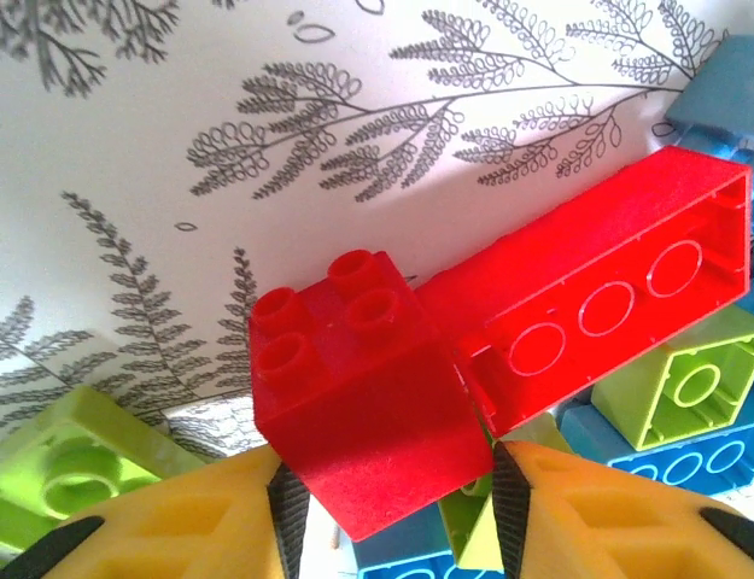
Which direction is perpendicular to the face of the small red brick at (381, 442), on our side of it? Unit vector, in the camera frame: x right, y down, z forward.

x=0.19, y=0.47, z=-0.86

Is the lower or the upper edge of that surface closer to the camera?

Upper.

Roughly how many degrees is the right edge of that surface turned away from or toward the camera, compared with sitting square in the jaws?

Away by 13°.

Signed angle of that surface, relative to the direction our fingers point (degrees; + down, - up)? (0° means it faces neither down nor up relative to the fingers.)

3

